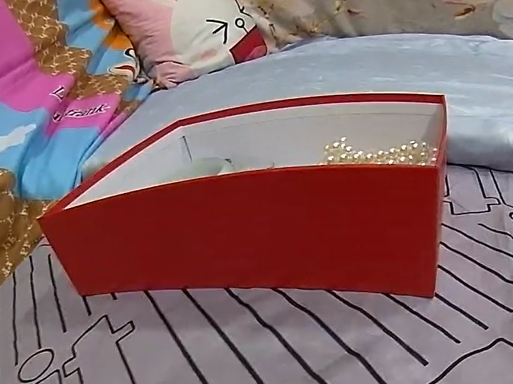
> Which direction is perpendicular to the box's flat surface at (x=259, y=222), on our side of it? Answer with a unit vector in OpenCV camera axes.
(-0.35, 0.44, -0.83)
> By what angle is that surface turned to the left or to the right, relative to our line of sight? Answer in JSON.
{"direction": "left", "degrees": 23}
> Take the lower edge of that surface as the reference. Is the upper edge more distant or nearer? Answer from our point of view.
Nearer.
